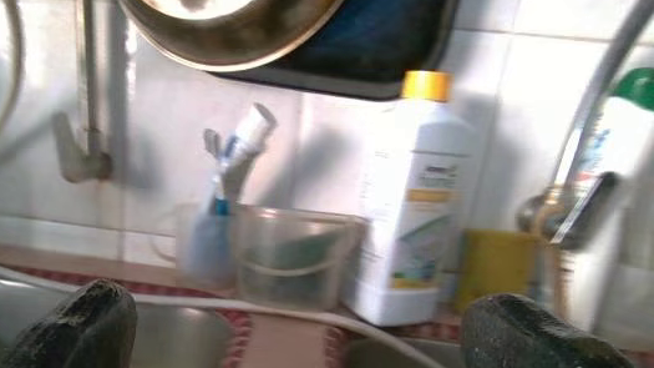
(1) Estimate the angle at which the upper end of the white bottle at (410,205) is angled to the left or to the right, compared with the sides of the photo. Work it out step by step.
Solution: Ends: upper (430,71); lower (391,327)
Result: Right by 9°.
